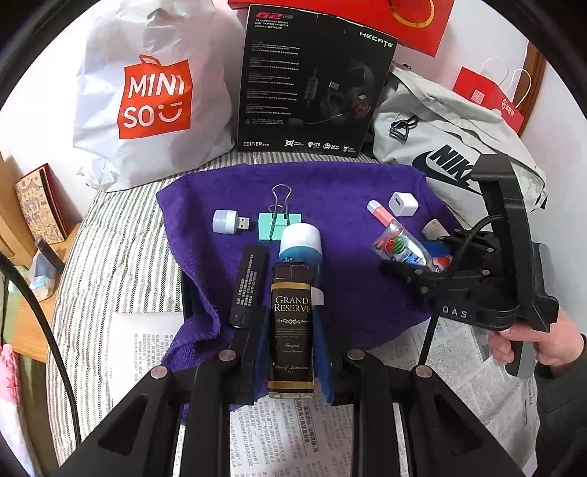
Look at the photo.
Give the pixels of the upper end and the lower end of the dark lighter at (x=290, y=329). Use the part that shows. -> (x=288, y=259) and (x=293, y=397)
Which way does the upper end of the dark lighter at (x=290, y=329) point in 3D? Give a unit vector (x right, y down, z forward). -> (-0.04, -0.83, 0.55)
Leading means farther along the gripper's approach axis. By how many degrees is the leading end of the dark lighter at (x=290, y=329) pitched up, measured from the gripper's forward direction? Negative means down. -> 45
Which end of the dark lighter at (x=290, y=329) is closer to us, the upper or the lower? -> Lower.
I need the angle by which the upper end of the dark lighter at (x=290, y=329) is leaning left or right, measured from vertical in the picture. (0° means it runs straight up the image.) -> Left by 2 degrees.
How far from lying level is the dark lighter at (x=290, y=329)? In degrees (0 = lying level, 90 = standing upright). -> 6 degrees.
